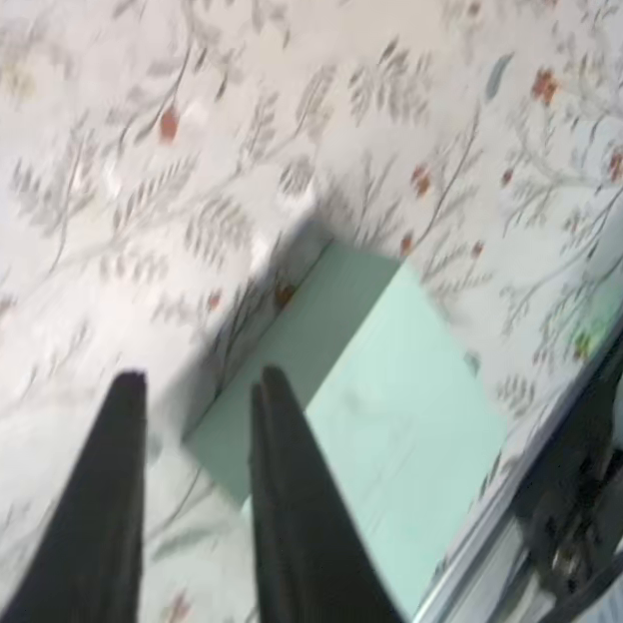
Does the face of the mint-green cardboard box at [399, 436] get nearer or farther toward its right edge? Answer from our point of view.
Farther
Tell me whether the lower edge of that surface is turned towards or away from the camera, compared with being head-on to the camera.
Away
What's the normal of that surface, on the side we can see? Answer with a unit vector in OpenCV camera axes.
[0.65, 0.29, -0.71]
